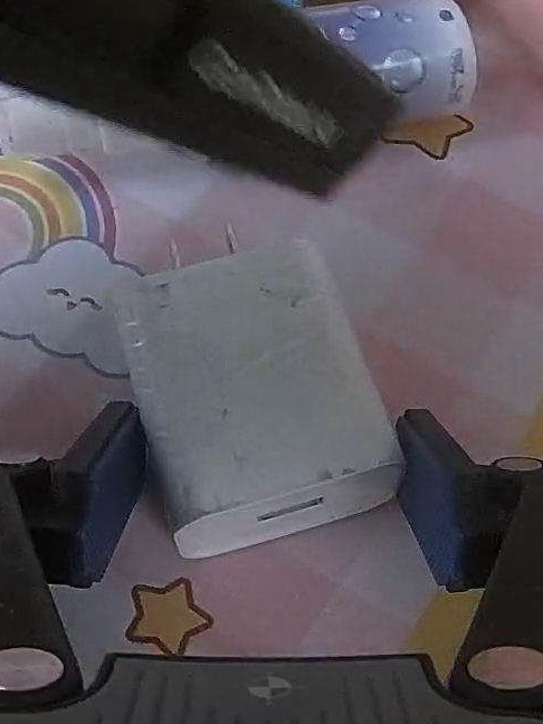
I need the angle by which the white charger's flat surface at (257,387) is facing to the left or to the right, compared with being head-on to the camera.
left by 3°

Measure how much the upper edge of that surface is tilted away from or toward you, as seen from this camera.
away by 24°

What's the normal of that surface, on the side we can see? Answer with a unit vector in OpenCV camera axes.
[-0.04, -0.43, -0.90]

